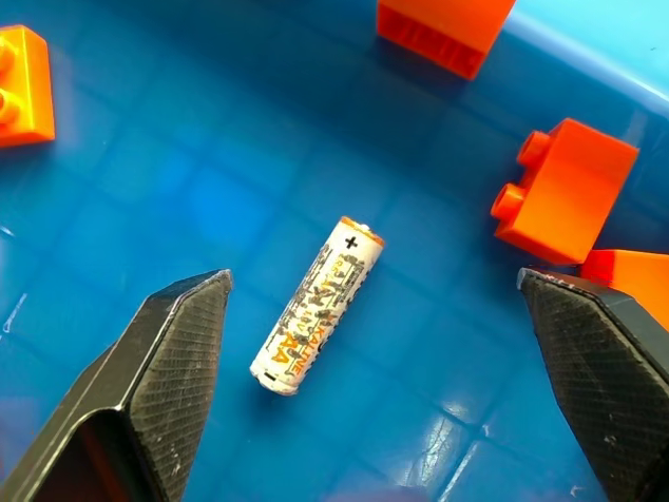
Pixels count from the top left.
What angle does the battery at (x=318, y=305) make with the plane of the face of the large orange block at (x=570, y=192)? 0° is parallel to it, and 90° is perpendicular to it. 5 degrees
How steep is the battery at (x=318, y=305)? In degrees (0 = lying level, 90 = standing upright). 1 degree
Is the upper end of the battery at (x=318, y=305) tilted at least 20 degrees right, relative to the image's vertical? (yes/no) yes
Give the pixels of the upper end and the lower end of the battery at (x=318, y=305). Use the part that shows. (x=367, y=226) and (x=266, y=388)
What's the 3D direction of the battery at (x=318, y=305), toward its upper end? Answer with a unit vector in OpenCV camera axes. x=0.53, y=-0.85, z=0.02
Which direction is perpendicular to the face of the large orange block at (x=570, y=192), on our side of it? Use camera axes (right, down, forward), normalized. x=-0.10, y=0.00, z=-0.99
